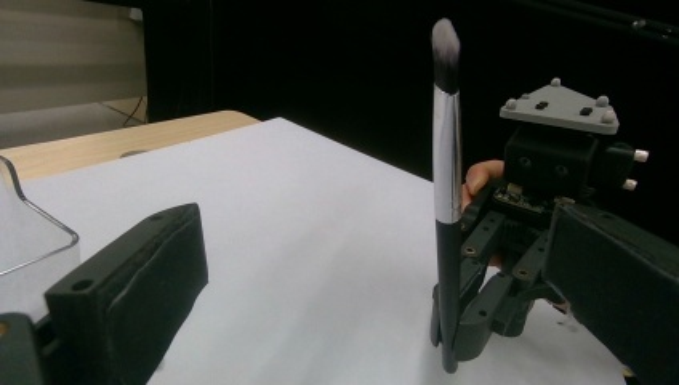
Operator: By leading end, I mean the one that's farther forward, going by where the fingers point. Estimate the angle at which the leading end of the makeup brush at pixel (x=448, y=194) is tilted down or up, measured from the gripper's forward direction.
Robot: Down by 71°
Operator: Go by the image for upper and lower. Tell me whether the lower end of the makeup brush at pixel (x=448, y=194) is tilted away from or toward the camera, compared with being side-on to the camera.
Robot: Away
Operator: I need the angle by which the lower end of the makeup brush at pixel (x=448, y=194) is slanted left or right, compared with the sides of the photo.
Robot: Right by 1°
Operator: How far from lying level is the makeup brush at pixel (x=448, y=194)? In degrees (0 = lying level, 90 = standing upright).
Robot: 61°
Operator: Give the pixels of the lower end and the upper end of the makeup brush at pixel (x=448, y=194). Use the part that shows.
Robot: (x=450, y=371) and (x=446, y=18)
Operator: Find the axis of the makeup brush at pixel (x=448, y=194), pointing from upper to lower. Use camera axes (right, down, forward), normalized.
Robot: x=0.20, y=0.77, z=0.60
